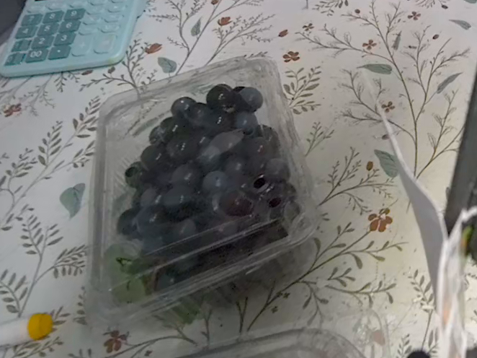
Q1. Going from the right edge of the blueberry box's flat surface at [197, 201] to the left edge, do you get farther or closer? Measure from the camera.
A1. Farther.

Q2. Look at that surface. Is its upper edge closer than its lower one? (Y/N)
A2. N

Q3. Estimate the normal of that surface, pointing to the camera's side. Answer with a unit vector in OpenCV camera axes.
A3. [-0.40, -0.58, -0.70]

